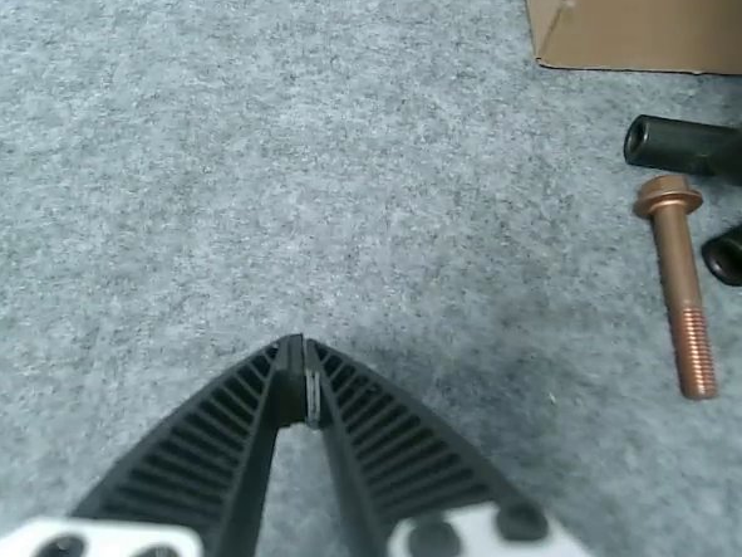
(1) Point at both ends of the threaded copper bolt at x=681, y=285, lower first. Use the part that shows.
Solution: x=703, y=398 and x=658, y=176
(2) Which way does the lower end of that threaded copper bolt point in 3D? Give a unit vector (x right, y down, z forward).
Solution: x=-0.05, y=0.92, z=-0.40
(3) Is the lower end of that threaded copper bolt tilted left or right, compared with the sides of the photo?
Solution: Right.
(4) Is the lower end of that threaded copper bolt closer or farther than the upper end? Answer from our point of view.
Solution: Closer.
